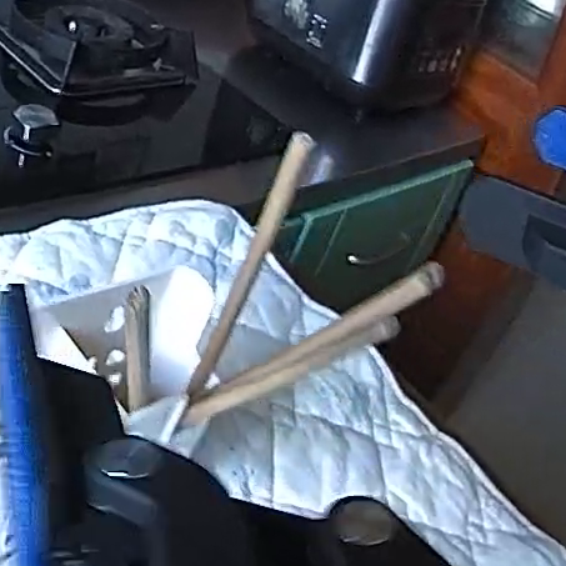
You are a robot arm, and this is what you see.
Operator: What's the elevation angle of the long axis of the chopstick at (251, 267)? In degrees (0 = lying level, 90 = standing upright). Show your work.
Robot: Ends: lower (188, 396); upper (306, 133)
Axis, upper to lower (right, down, forward): [-0.34, 0.70, 0.62]
Up: [0.35, -0.75, -0.57]
Result: 86°
